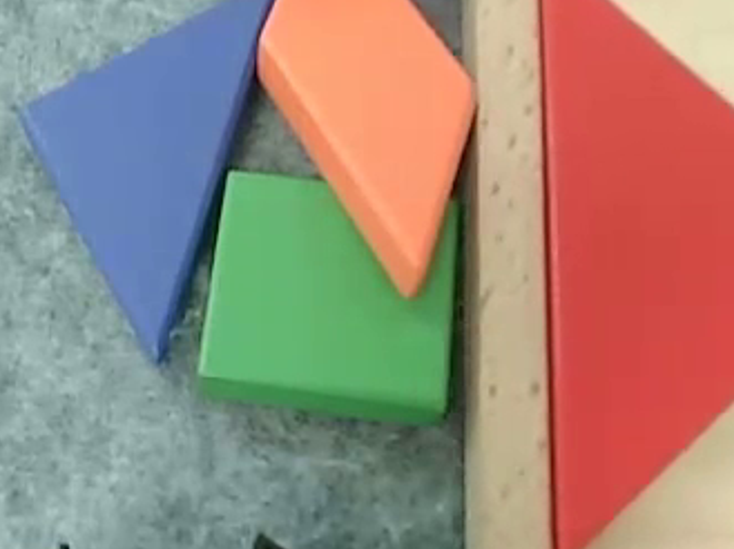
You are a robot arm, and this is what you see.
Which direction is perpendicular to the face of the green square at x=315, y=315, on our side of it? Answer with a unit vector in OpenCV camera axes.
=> [0.18, -0.41, -0.90]
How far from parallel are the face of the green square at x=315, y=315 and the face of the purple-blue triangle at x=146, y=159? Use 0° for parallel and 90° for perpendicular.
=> 4 deg
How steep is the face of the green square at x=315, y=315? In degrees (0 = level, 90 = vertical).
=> 4 deg
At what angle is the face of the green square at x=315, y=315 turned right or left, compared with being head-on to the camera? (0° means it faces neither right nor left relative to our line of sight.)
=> right by 8 deg
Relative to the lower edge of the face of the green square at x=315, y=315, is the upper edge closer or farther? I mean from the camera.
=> farther
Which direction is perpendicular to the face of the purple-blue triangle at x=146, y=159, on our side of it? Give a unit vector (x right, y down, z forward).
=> [0.14, -0.36, -0.92]
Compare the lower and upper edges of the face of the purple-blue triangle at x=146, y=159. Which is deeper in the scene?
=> the upper edge
